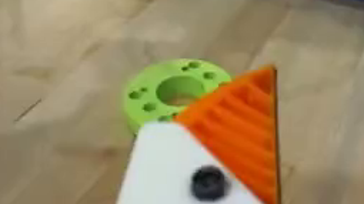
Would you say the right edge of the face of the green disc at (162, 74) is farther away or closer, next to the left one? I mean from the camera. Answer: Closer.
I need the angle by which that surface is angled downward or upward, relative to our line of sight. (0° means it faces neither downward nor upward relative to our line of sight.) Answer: Upward by 53 degrees.
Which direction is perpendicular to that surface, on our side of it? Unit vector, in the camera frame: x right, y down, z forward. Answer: x=-0.08, y=-0.76, z=-0.65
